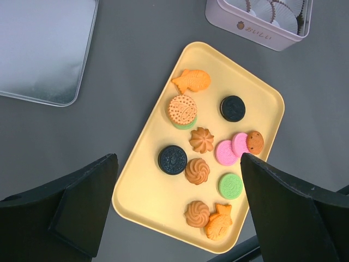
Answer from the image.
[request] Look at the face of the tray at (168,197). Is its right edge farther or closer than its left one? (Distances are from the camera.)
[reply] farther
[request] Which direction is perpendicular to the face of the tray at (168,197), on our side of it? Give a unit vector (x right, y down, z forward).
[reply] [0.28, -0.09, -0.96]
